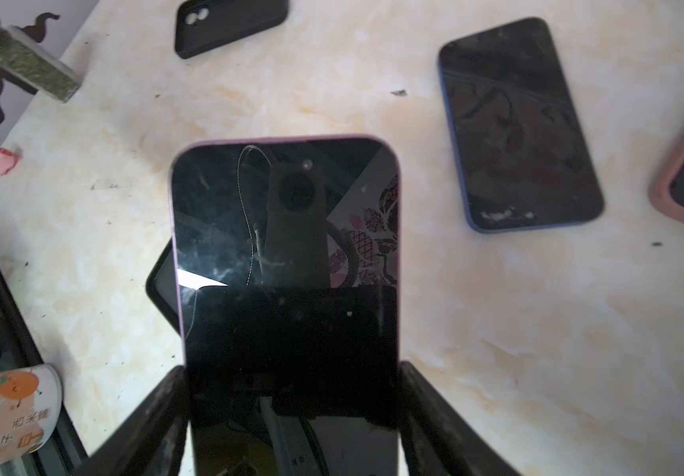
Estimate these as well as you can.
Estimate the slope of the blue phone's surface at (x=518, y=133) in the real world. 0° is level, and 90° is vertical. 2°
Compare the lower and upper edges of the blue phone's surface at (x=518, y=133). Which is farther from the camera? upper
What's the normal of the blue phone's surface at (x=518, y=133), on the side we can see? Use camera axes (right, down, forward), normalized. (-0.18, -0.19, -0.96)
